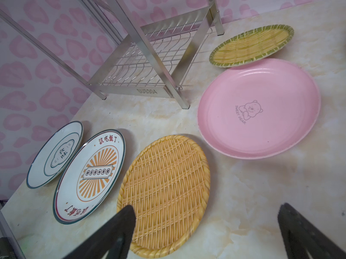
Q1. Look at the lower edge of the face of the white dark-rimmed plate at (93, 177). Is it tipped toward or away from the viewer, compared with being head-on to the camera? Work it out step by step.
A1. Normal (right, down, forward): (-0.52, -0.49, -0.70)
Result: Toward the viewer

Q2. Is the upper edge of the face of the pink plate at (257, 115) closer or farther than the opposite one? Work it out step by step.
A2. Normal (right, down, forward): (-0.51, -0.48, -0.72)
Result: Farther

